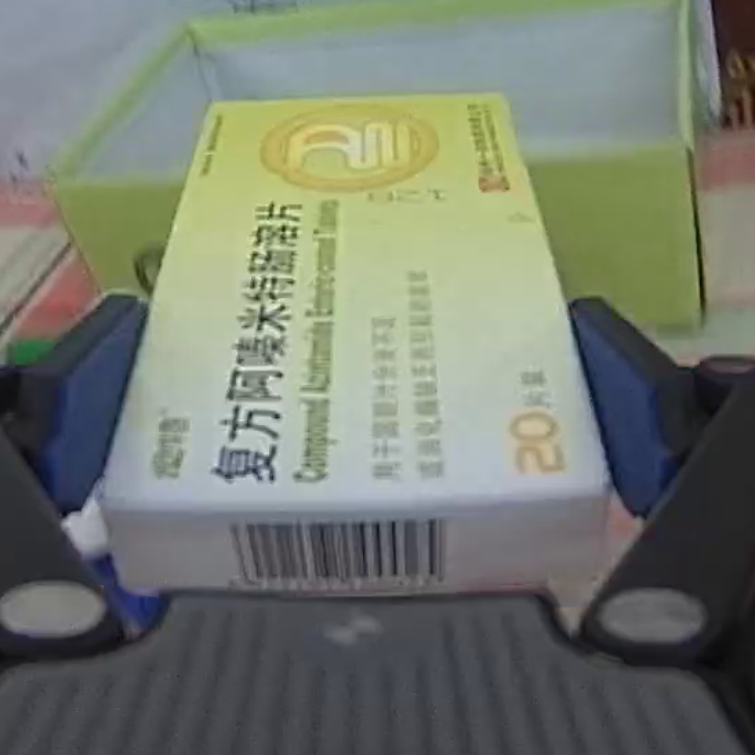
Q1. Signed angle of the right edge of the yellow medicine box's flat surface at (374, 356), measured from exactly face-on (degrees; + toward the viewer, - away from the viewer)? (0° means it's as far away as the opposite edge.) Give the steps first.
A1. Normal (right, down, forward): x=-0.04, y=-0.69, z=-0.72
Result: 3

